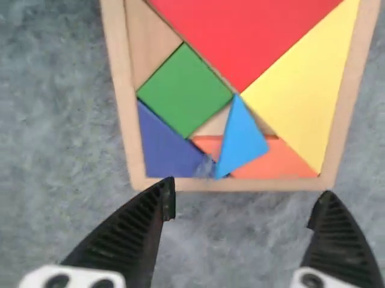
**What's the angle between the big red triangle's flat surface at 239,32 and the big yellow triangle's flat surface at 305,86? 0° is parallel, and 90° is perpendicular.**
0 degrees

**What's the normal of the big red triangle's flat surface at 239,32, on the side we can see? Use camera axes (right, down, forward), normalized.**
(-0.02, 0.46, -0.89)

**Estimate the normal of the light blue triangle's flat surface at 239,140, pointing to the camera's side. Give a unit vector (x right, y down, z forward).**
(-0.01, 0.46, -0.89)

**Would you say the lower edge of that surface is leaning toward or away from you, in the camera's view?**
Away

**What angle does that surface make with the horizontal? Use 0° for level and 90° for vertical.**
1 degree

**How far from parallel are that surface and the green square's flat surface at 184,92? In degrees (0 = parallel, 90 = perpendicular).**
2 degrees

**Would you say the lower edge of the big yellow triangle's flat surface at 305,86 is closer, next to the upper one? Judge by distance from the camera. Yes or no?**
No

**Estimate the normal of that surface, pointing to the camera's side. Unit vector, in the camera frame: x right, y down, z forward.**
(-0.02, 0.46, -0.89)

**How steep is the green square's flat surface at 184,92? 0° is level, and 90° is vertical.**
2 degrees

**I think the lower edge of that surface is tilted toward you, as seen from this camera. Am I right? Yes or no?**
No

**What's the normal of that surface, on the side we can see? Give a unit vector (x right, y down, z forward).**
(-0.05, 0.46, -0.88)

